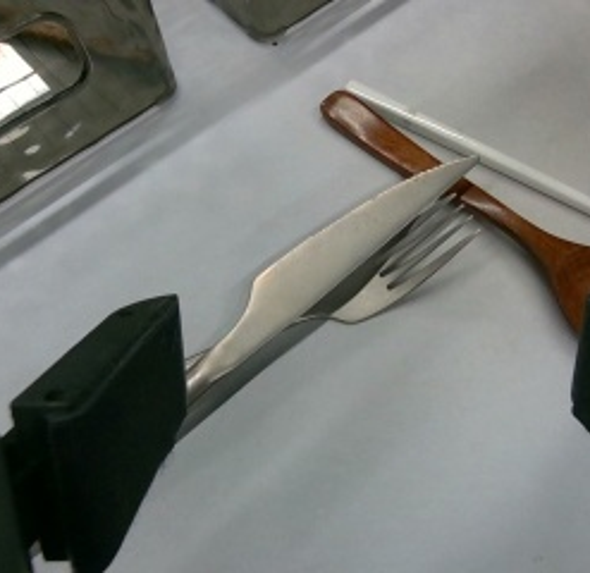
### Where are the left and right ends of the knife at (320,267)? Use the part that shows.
(176,389) and (465,145)

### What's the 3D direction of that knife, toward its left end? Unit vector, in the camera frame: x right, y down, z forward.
(-0.76, 0.64, -0.12)

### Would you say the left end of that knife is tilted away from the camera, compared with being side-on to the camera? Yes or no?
no

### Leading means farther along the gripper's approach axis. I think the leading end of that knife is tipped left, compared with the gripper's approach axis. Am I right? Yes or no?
no

